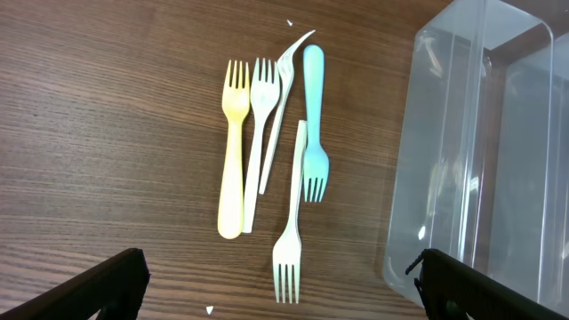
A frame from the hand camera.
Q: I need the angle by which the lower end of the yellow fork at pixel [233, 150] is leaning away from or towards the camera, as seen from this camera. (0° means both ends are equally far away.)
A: Towards by 11 deg.
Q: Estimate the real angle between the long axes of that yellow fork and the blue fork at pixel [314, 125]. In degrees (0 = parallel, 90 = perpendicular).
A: 3 deg.
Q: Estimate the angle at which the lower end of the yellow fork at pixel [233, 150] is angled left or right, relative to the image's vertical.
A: Left by 3 deg.
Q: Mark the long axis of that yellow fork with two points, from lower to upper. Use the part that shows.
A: [229, 238] and [238, 61]
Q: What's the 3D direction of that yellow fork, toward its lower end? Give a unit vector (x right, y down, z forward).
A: [-0.02, 0.99, -0.15]
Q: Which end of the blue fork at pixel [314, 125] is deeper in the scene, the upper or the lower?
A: Upper.
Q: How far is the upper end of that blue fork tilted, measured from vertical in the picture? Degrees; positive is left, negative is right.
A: 2
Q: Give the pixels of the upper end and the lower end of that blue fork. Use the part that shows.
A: [311, 44] and [317, 201]
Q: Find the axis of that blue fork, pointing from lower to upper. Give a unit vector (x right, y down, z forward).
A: [-0.01, -0.99, 0.17]
